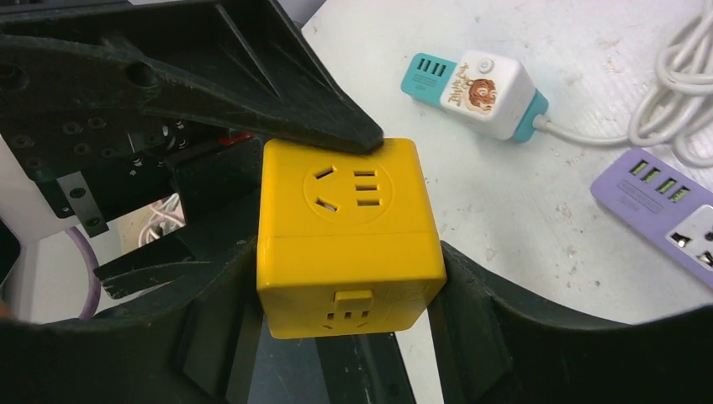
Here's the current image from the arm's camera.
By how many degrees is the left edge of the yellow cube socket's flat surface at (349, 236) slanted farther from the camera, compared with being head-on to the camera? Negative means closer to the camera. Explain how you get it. Normal (right, down, forward): (0.13, -0.53, -0.84)
Result: -7
